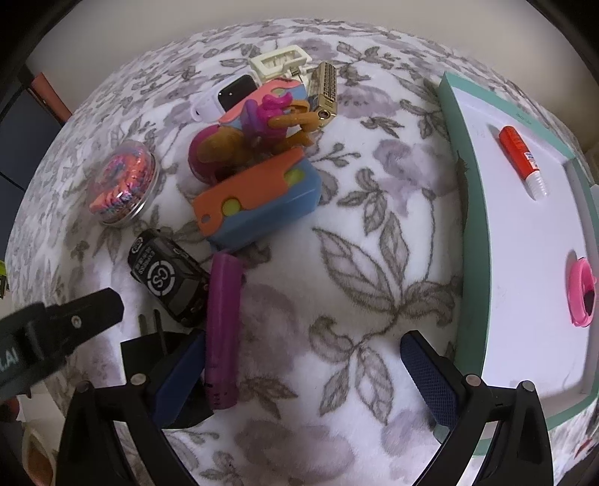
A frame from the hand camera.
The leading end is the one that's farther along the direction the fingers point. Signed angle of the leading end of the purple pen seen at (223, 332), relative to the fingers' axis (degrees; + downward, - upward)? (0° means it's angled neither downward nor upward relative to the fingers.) -65
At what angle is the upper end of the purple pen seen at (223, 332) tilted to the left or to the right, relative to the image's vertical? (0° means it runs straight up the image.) to the right by 2°
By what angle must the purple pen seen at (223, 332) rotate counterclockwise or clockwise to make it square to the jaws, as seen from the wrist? turn it counterclockwise by 3°
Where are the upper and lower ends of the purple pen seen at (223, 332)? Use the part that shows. (228, 253) and (223, 410)
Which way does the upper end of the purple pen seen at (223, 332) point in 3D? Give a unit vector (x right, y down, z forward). (0.05, -0.96, 0.27)
